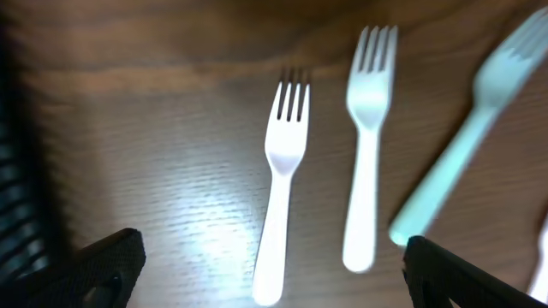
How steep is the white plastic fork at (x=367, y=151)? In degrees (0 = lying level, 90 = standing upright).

0°

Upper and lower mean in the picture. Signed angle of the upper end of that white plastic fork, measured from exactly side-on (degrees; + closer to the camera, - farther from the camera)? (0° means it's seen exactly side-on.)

17

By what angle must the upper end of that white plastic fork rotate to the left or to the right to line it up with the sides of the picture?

turn it 4° to the left

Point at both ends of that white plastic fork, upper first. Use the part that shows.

(x=376, y=27) and (x=357, y=272)

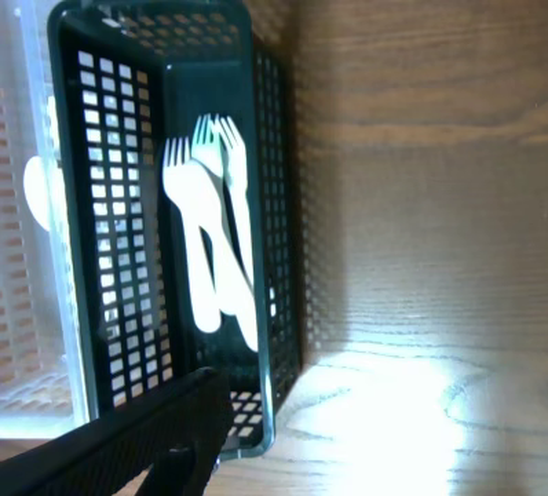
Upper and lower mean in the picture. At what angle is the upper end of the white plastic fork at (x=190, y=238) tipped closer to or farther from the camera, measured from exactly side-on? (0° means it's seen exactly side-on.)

5° closer to the camera

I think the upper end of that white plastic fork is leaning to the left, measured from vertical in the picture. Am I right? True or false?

true

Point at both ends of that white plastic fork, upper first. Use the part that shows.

(x=167, y=140) and (x=213, y=331)

